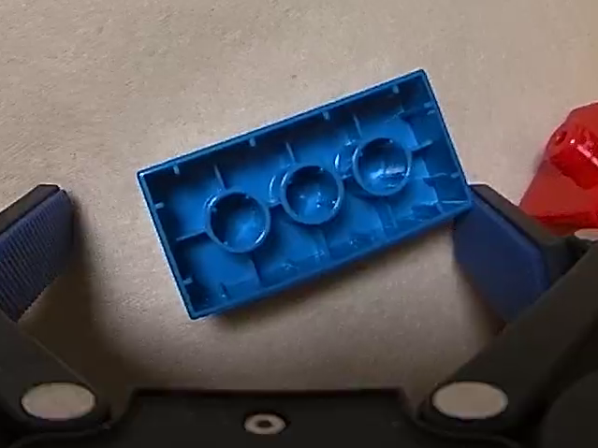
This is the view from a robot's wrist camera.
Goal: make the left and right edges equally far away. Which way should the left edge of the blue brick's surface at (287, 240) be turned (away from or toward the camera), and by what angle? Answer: turn it away from the camera by 11 deg
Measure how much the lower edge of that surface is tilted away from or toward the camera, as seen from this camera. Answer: away by 4 deg
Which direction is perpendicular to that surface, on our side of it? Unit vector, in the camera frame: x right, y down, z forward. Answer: x=0.20, y=0.05, z=-0.98
